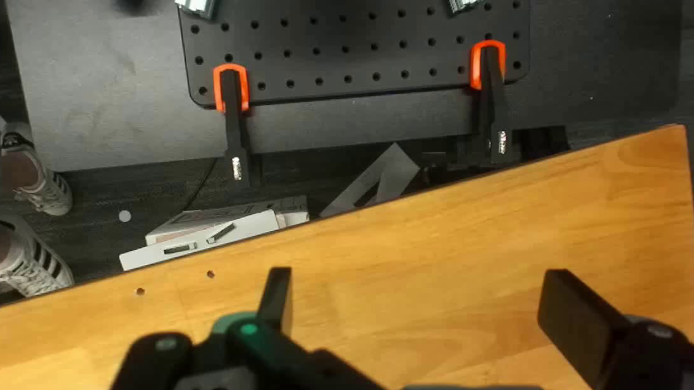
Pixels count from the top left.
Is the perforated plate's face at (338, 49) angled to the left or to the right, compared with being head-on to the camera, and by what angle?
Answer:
right by 6 degrees
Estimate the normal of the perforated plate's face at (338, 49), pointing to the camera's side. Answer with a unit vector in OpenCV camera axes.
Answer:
x=0.12, y=0.09, z=-0.99
